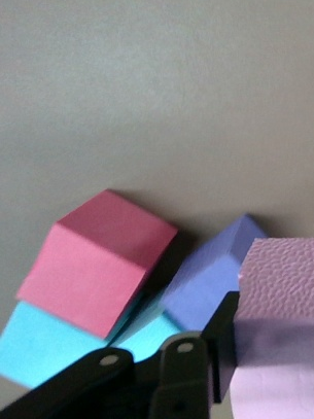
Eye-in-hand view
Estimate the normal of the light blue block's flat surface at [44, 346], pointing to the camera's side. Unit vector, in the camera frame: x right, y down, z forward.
[-0.36, 0.36, -0.86]

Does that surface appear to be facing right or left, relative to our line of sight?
left

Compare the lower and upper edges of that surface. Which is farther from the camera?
lower

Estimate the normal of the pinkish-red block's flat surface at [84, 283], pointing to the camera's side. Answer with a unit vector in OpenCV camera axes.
[-0.36, 0.37, -0.86]

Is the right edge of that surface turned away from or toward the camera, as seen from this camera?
toward

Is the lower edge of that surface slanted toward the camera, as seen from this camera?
no

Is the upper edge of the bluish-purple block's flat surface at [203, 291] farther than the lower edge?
no

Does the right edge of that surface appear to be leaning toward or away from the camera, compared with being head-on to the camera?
toward

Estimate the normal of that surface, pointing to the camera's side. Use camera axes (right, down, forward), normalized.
[-0.37, 0.33, -0.87]

